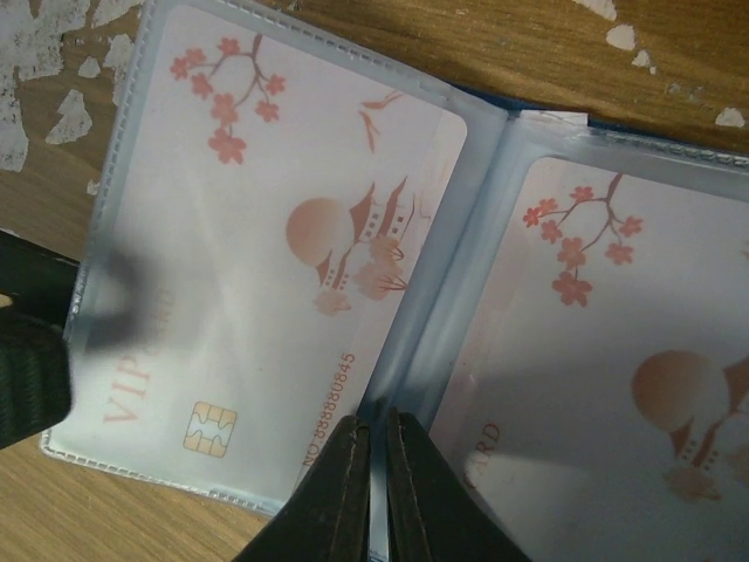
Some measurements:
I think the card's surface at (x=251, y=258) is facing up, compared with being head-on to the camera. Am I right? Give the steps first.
Normal (right, down, forward): [0.03, 0.23, -0.97]
Result: Nope.
